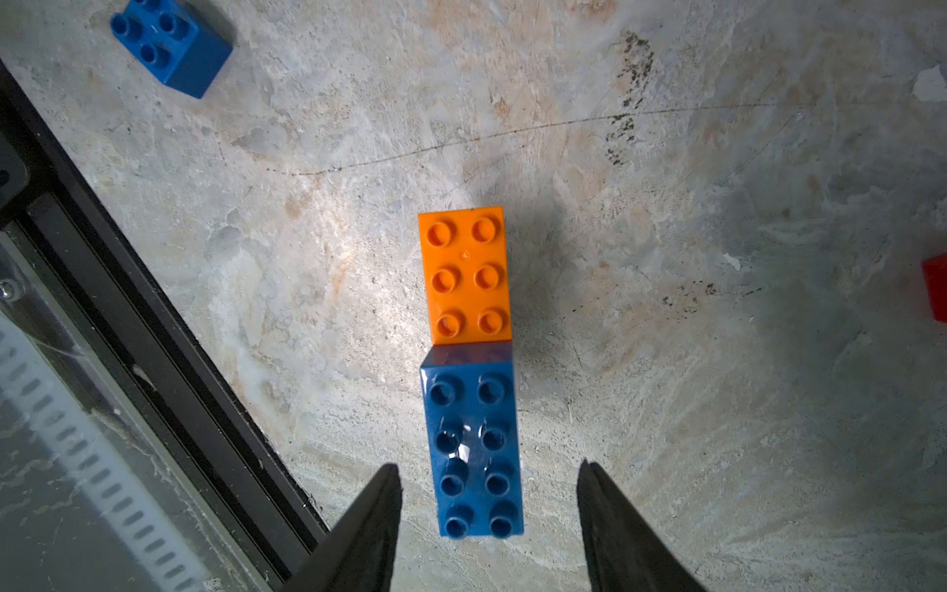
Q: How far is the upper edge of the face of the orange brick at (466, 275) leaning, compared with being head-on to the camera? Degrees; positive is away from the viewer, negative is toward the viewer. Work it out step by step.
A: Normal (right, down, forward): (-0.06, 0.18, -0.98)
Result: -7
